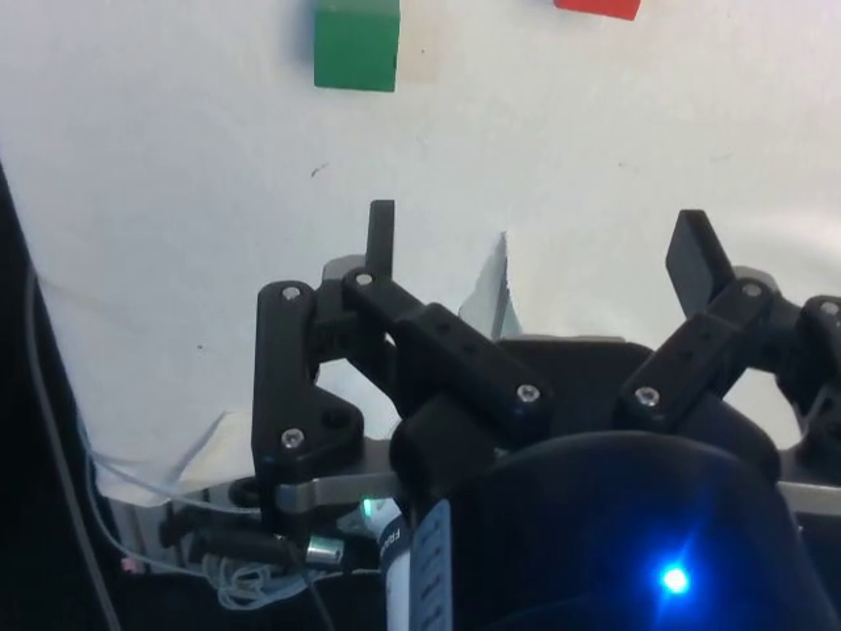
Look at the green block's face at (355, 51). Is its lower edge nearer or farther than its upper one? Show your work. Normal (right, down, forward): [0.03, 0.70, -0.71]
Result: Farther
